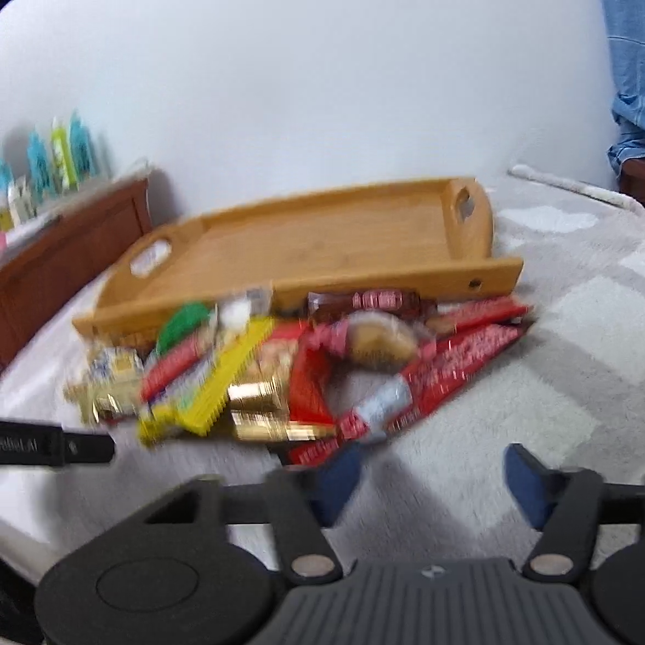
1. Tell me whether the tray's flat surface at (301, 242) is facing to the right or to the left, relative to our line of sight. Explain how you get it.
Normal (right, down, forward): [-0.23, -0.83, -0.51]
Result: to the left
